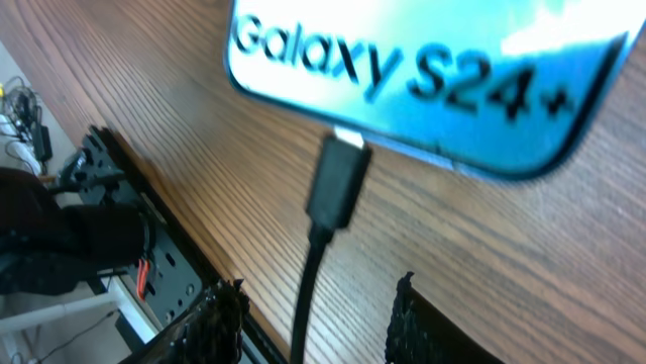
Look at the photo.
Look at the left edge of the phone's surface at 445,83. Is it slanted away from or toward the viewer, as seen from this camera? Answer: away
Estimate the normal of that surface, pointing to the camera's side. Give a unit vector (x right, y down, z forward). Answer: [-0.49, 0.13, -0.86]
